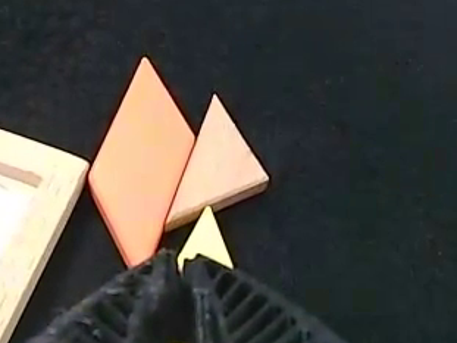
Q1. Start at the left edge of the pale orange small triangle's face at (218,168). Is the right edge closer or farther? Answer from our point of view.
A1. farther

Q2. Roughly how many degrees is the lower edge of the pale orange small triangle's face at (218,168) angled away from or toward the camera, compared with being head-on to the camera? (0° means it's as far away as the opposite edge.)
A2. 28 degrees toward the camera

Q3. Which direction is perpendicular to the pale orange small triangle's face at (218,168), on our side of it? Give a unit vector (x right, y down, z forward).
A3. [0.16, -0.47, -0.87]

